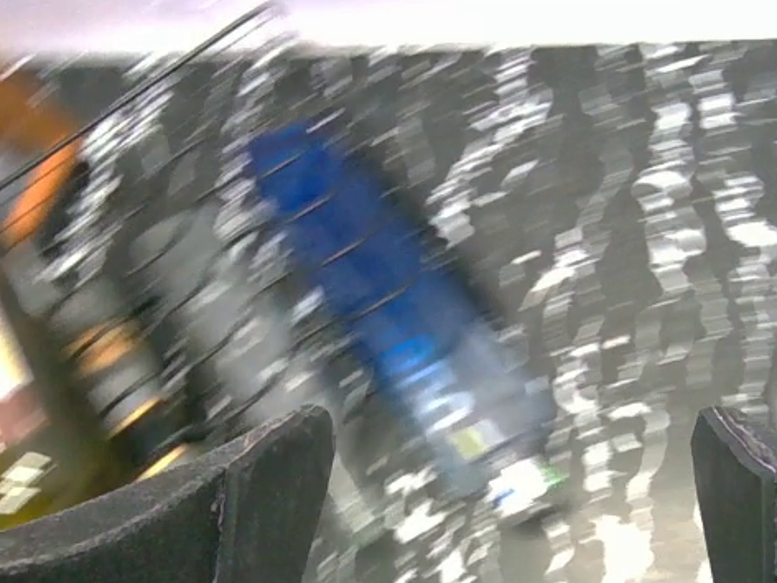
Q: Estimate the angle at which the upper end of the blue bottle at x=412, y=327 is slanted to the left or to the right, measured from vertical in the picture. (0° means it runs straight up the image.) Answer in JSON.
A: {"direction": "left", "degrees": 35}
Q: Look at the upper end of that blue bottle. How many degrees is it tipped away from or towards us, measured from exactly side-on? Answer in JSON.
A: {"direction": "away", "degrees": 15}
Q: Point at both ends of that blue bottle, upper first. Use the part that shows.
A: x=273, y=126 and x=541, y=515
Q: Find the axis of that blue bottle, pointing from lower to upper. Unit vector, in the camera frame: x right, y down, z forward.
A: (-0.53, -0.79, 0.29)
